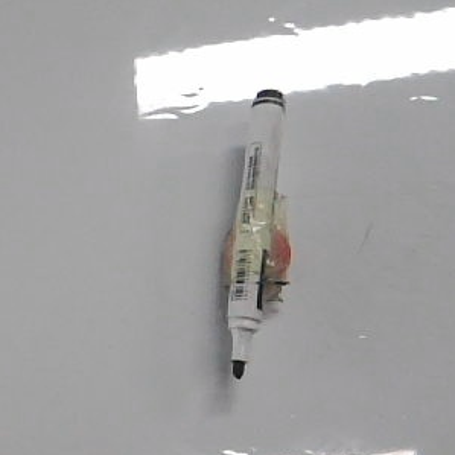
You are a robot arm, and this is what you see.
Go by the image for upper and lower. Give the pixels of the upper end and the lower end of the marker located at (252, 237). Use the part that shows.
(269, 90) and (237, 378)

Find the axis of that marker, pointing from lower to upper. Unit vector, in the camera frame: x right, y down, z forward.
x=0.09, y=-0.93, z=0.35

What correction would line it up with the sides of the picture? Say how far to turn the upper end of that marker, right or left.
Turn it left by 6°.

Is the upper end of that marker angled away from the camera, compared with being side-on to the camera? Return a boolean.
True

